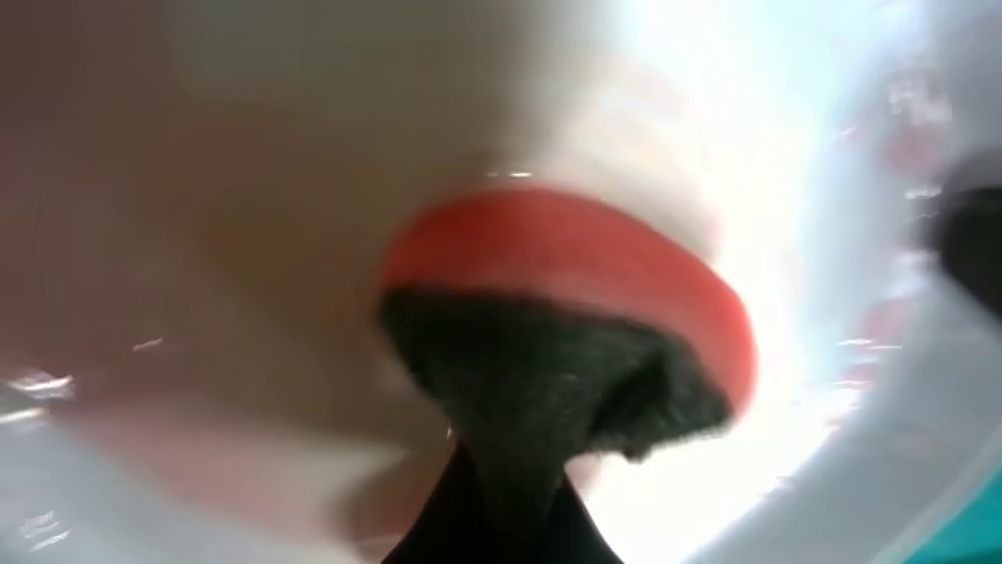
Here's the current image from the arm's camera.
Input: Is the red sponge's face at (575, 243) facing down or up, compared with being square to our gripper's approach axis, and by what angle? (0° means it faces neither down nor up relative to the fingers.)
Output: Down by 4 degrees.
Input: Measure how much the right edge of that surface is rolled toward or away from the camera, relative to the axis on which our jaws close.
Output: Away from the camera by 10 degrees.
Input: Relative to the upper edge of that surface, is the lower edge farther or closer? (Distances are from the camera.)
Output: Farther.
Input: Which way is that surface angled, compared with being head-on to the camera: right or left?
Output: Right.
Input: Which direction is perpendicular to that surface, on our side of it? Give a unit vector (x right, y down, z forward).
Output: (0.16, 0.49, -0.86)
